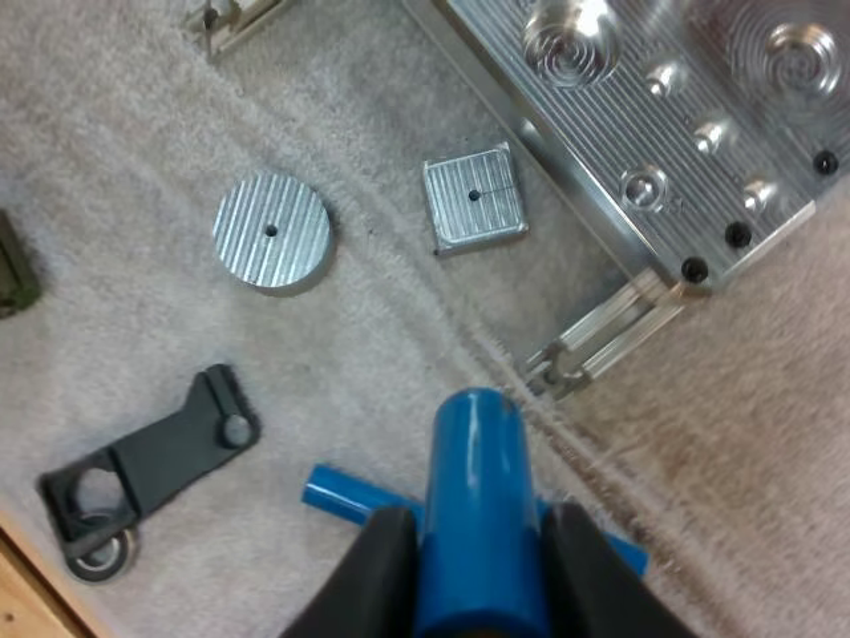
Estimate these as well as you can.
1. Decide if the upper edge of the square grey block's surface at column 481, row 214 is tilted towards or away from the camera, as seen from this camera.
Away.
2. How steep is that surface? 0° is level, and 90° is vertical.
1°.
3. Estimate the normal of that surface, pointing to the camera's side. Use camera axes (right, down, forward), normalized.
(0.02, -0.12, -0.99)
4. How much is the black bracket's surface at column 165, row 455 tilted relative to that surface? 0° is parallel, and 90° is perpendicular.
4°.
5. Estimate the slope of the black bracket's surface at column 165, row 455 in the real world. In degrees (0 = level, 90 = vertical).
5°.
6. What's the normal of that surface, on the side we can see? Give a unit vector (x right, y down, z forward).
(0.09, -0.14, -0.99)
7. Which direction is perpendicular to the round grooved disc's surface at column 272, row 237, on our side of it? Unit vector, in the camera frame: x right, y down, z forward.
(0.01, -0.12, -0.99)
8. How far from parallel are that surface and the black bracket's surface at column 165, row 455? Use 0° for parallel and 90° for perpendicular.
5°.
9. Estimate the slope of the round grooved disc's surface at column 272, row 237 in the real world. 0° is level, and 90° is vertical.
1°.
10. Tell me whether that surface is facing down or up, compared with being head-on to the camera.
Up.
